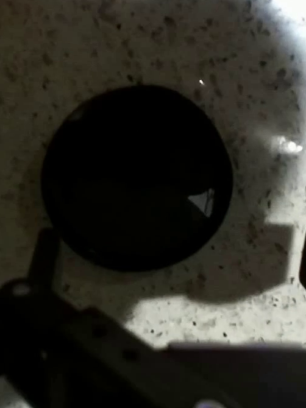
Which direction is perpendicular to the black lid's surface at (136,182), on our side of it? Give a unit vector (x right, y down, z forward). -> [0.08, 0.27, -0.96]
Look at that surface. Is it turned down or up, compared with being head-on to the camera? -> down
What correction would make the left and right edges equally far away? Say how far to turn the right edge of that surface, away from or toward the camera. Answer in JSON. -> {"turn": "toward", "degrees": 3}
